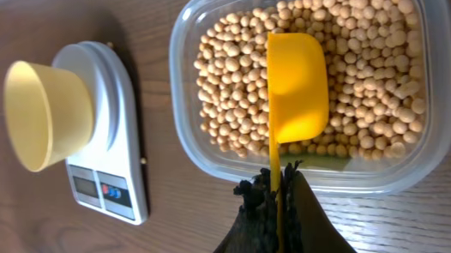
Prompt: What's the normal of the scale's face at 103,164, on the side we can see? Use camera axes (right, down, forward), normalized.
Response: x=-0.63, y=0.29, z=-0.72

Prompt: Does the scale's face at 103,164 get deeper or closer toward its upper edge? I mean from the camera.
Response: closer

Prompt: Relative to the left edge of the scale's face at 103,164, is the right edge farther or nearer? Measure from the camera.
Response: nearer

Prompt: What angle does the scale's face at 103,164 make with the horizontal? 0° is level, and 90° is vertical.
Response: 8 degrees

